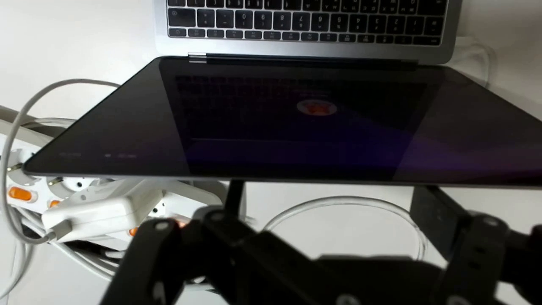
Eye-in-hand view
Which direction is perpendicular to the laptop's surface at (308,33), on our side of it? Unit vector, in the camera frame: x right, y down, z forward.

x=-0.02, y=0.24, z=-0.97

